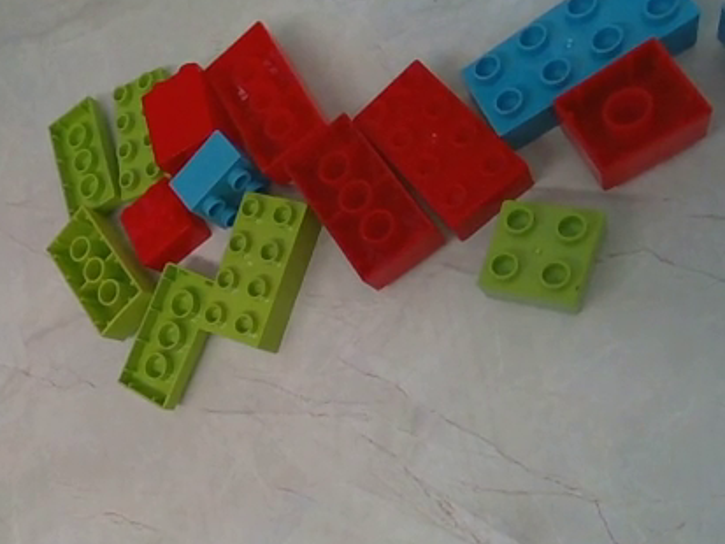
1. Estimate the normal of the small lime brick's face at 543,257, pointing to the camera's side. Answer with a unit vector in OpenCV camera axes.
(-0.34, -0.24, -0.91)
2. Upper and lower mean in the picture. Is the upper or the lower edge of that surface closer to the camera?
Lower
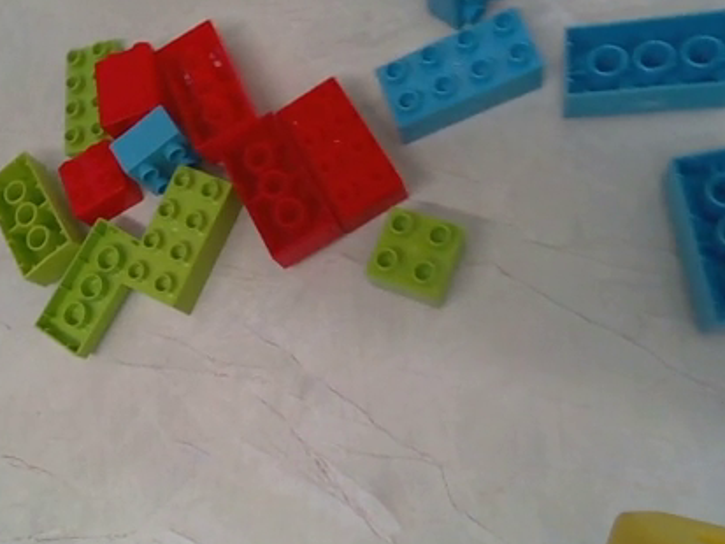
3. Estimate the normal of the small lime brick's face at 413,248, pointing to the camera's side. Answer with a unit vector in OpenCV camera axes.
(-0.19, -0.26, -0.95)
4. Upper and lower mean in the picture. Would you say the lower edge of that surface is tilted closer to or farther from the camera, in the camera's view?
Closer
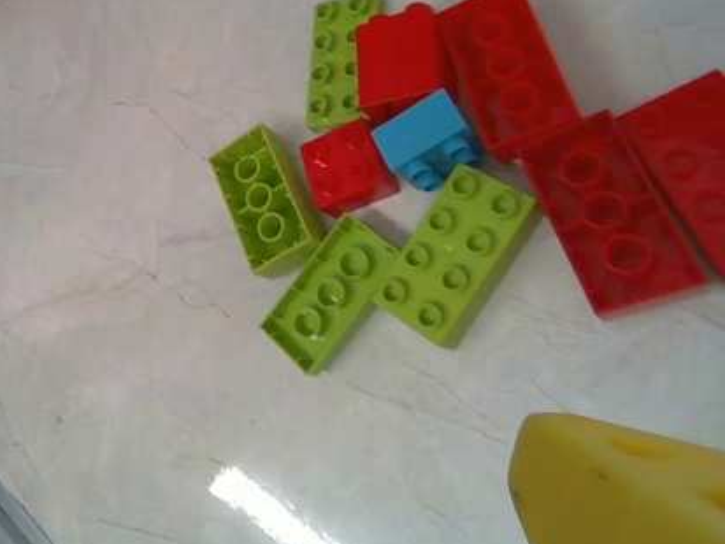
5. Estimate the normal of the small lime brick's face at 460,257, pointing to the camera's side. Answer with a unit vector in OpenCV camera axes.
(-0.38, -0.15, -0.91)
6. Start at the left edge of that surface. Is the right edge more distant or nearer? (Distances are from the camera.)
Nearer
